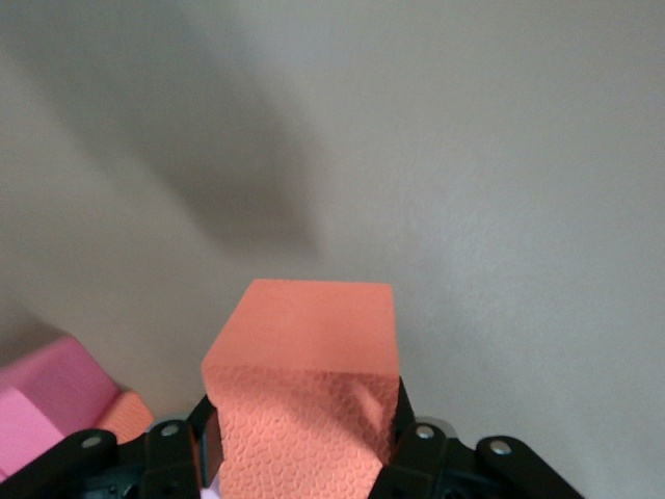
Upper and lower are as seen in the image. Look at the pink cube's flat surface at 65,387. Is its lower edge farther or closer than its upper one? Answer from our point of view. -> Closer
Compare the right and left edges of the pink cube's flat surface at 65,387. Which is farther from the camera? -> The right edge
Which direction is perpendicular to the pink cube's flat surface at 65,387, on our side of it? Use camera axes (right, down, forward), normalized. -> [0.89, -0.41, -0.18]
